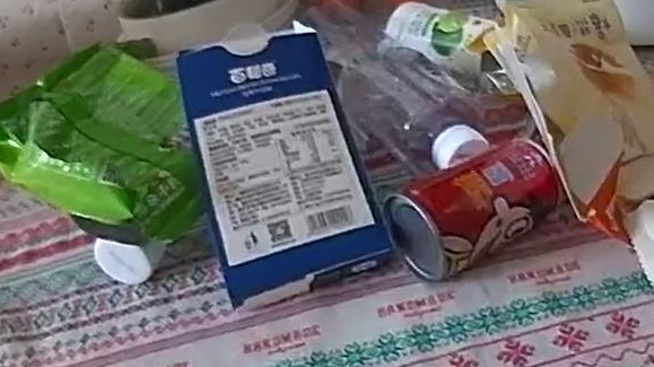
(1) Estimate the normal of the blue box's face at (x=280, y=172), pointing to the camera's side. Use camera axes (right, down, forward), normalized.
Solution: (0.06, -0.50, -0.87)
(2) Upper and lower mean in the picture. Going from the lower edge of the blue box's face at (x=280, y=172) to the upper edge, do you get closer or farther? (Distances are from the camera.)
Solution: farther
